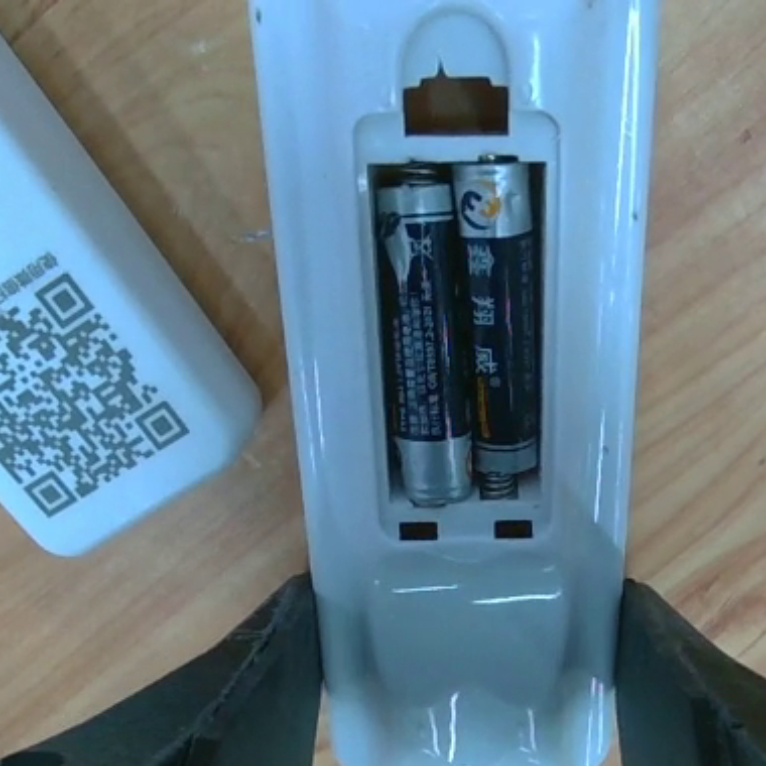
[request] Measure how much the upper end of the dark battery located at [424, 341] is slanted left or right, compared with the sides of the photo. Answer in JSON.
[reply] {"direction": "left", "degrees": 4}
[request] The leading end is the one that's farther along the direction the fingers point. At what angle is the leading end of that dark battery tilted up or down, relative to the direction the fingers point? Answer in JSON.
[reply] {"direction": "up", "degrees": 61}
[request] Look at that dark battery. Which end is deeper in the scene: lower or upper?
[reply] Lower.
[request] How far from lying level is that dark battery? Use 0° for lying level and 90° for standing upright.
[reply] 2°.
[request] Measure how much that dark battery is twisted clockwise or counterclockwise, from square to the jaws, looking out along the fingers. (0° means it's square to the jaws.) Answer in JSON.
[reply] {"direction": "counterclockwise", "degrees": 4}
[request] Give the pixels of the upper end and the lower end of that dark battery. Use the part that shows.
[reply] [411, 165] and [437, 506]
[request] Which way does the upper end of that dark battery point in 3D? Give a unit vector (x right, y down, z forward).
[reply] [-0.08, -0.97, -0.25]
